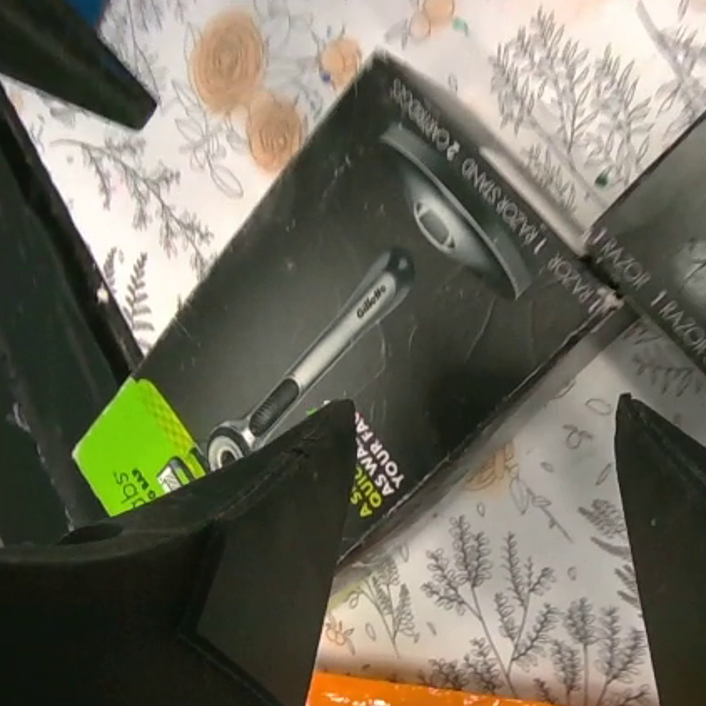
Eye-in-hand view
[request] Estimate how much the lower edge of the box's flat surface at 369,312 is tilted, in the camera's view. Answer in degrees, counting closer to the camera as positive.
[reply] -1
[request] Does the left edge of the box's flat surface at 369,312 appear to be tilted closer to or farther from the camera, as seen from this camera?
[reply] Farther from the camera.
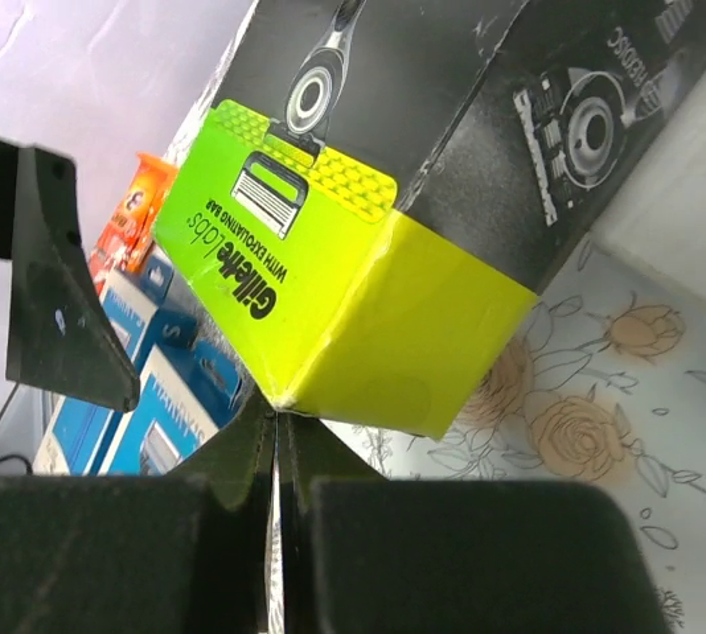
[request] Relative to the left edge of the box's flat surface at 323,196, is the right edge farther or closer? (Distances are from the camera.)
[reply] Closer.
